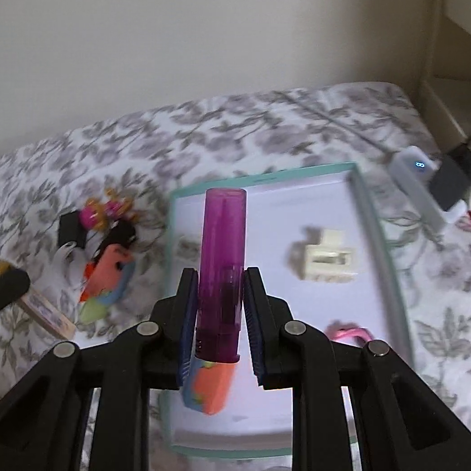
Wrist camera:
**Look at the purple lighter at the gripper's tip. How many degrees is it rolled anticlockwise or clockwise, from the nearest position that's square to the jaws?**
4 degrees clockwise

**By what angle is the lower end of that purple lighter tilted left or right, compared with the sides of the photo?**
4 degrees left

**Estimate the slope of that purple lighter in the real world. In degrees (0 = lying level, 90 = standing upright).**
21 degrees

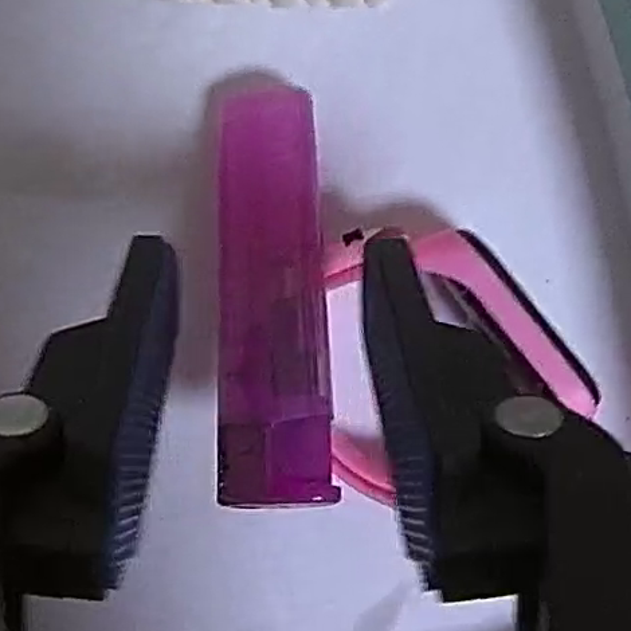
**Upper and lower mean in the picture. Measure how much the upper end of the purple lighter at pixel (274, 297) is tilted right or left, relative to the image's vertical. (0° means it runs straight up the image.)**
3 degrees left

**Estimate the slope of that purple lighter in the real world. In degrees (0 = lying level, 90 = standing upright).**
20 degrees

